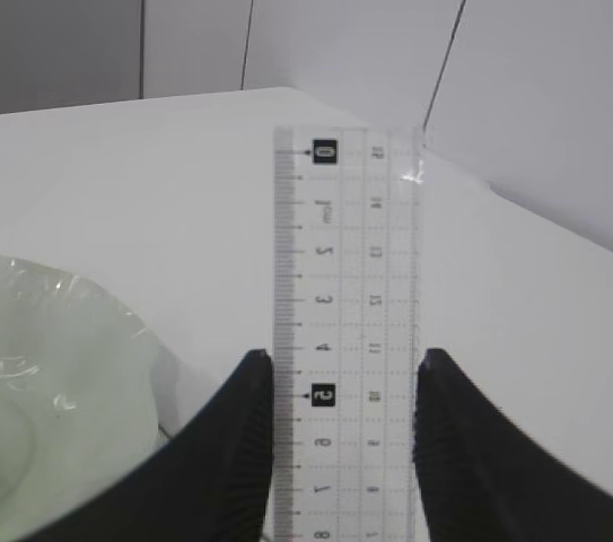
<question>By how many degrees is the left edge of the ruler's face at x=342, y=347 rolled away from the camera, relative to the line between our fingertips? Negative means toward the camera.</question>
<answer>-4</answer>
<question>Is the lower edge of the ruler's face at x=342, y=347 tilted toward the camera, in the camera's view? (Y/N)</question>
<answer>N</answer>
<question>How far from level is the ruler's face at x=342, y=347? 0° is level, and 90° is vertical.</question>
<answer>62 degrees</answer>
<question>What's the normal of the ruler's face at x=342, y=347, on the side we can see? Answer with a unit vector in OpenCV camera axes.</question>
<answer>x=0.02, y=0.10, z=-0.99</answer>
